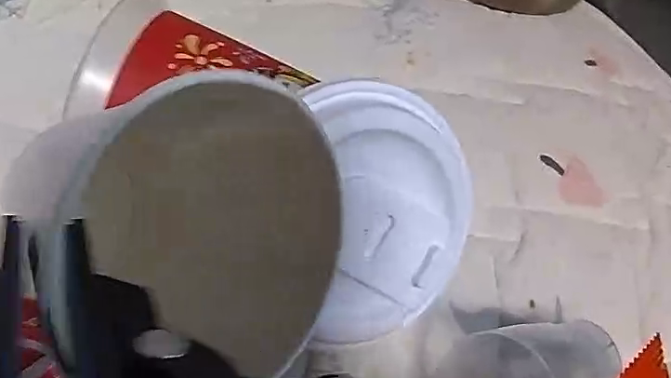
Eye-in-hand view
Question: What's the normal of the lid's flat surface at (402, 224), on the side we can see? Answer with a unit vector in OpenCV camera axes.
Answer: x=0.31, y=0.17, z=-0.94

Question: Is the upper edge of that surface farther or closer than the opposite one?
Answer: Closer

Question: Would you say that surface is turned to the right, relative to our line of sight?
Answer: Yes

